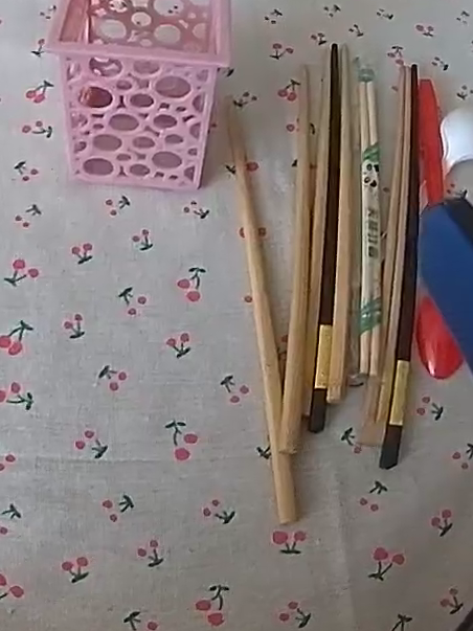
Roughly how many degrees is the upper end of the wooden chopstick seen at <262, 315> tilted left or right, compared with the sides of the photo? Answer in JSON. {"direction": "left", "degrees": 8}
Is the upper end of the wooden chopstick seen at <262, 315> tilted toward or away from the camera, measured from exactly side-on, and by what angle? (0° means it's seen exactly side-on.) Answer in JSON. {"direction": "away", "degrees": 25}
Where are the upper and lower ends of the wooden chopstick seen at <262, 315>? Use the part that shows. <230, 103> and <287, 523>
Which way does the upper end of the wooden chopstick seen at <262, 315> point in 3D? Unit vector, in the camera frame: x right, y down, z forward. [-0.11, -0.92, 0.38]
